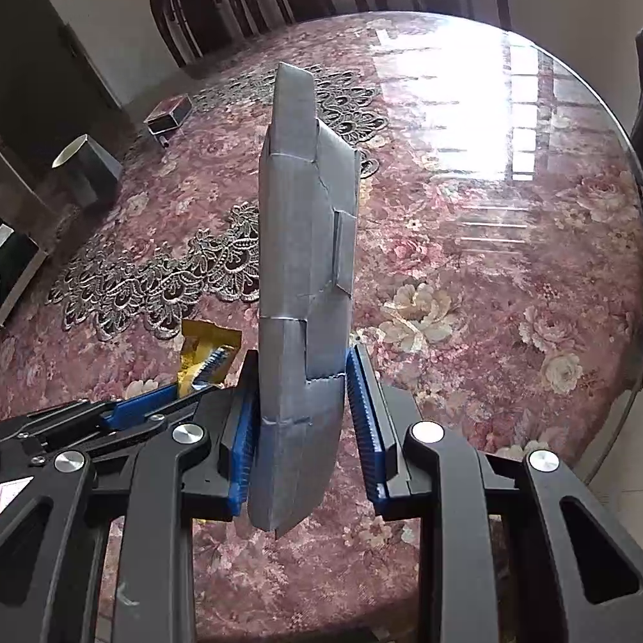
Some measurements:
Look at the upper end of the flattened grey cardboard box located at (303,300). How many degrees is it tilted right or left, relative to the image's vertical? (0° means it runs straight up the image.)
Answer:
2 degrees right
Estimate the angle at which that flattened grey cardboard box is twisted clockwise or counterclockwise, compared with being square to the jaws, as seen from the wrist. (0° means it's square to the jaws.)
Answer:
1 degree clockwise
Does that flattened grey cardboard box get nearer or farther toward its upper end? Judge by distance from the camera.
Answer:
nearer
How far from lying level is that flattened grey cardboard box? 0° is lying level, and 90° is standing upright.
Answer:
39 degrees
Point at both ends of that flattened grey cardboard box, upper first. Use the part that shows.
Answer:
(309,64) and (297,535)
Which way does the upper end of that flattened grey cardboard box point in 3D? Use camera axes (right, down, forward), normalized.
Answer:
(0.03, -0.98, -0.21)
